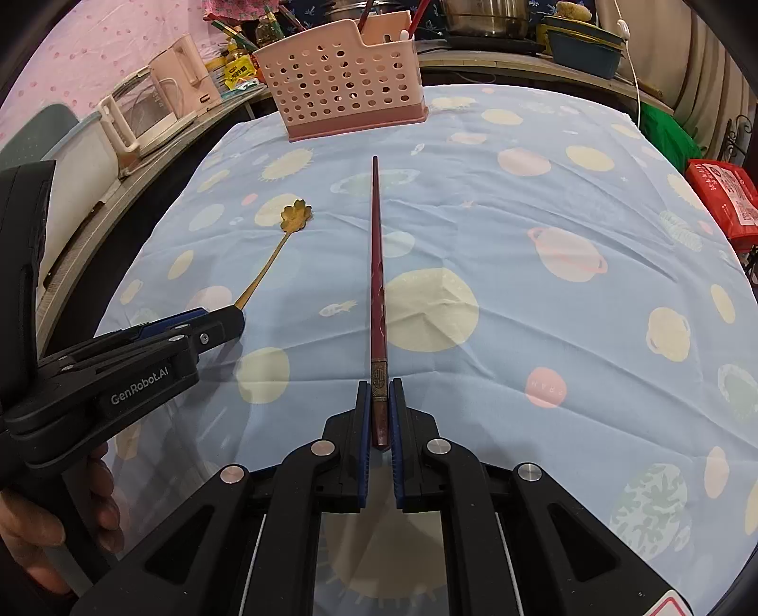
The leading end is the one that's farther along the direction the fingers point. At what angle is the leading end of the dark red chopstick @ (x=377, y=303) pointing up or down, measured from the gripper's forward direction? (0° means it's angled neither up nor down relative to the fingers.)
up by 40 degrees
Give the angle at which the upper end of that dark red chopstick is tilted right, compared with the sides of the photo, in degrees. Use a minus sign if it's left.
-1
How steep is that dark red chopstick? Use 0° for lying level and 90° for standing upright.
2 degrees
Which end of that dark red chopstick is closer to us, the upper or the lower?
lower
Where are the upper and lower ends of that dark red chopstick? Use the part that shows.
(x=375, y=156) and (x=381, y=450)
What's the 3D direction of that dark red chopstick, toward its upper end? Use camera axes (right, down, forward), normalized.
(-0.02, -0.80, 0.60)
